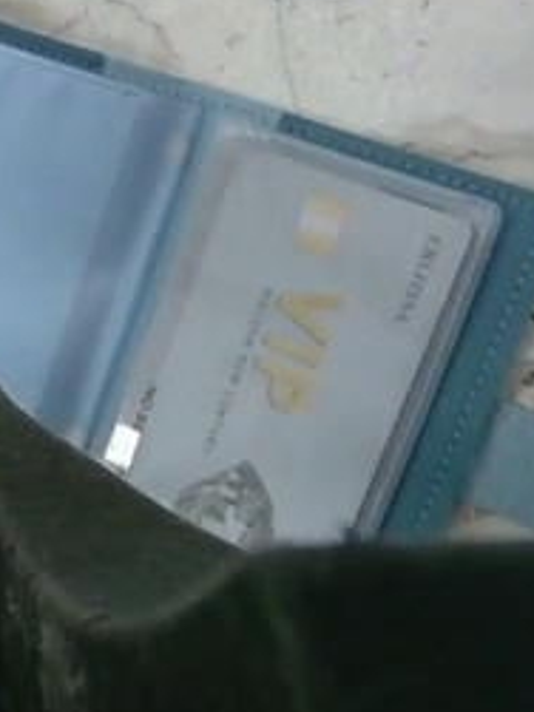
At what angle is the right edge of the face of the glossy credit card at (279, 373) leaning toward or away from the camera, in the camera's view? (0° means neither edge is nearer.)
Toward the camera by 19 degrees.
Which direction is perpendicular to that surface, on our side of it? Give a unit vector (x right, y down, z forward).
x=-0.33, y=0.06, z=-0.94
